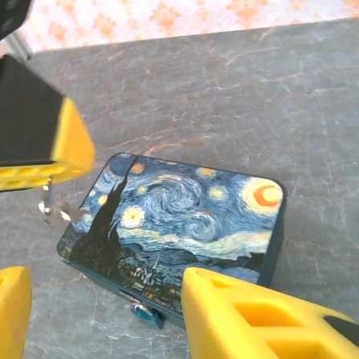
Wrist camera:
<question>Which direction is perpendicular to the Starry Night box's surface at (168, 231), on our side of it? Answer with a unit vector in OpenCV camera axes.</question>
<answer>(-0.23, -0.57, -0.79)</answer>
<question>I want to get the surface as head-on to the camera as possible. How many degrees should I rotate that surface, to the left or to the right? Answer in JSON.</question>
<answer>{"turn": "right", "degrees": 16}</answer>
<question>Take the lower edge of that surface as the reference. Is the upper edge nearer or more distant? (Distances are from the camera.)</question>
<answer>more distant</answer>
